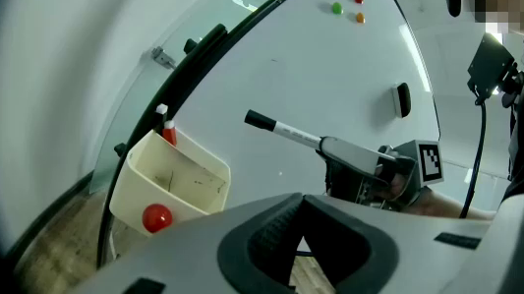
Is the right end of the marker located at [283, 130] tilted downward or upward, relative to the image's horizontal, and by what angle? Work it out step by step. Ends: right [320, 144]; left [246, 115]
Result: 22° down
